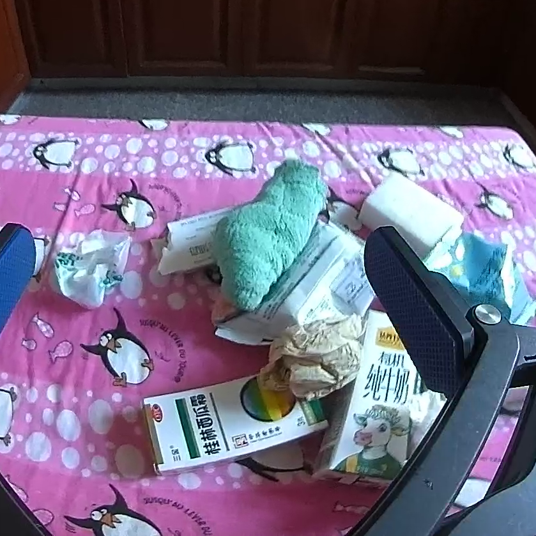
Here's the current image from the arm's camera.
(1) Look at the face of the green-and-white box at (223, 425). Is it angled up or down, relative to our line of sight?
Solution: up
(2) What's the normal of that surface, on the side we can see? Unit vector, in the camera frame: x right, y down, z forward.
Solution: x=0.13, y=-0.57, z=-0.81
